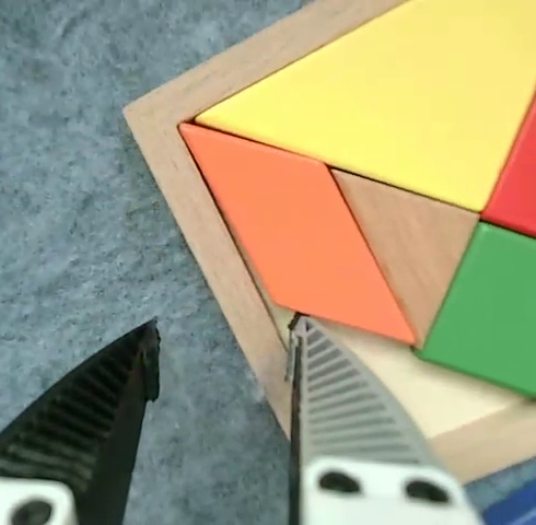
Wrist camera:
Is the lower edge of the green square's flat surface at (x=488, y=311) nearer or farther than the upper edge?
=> Farther.
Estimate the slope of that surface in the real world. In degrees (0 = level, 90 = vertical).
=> 4 deg.
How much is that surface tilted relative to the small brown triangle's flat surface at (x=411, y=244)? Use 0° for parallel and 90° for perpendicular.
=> 3 deg.
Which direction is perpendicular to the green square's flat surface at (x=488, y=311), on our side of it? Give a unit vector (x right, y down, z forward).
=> [0.02, 0.21, -0.98]
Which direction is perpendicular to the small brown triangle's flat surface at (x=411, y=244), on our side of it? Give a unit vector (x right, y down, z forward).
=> [0.04, 0.26, -0.97]
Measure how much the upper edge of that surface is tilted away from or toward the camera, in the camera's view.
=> Toward the camera by 13 deg.
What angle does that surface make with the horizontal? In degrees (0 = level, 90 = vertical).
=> 5 deg.
